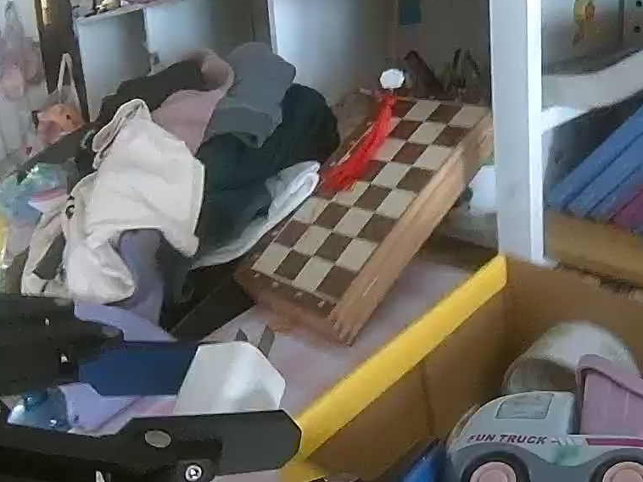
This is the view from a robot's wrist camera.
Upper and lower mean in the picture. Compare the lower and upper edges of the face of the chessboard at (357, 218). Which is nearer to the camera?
Lower
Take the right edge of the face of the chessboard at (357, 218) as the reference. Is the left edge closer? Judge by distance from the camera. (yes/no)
No
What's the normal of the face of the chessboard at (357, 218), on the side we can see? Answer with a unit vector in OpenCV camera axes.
[-0.46, -0.64, -0.62]
